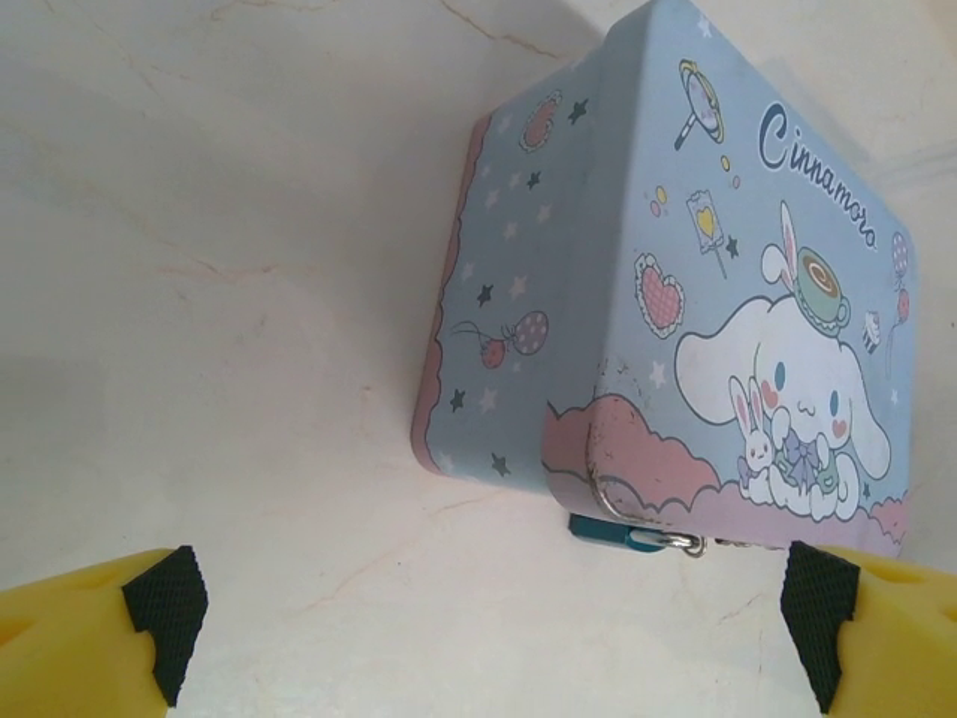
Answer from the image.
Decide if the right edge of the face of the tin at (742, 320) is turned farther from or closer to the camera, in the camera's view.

Farther

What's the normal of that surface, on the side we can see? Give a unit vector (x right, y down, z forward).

(0.59, -0.04, -0.80)

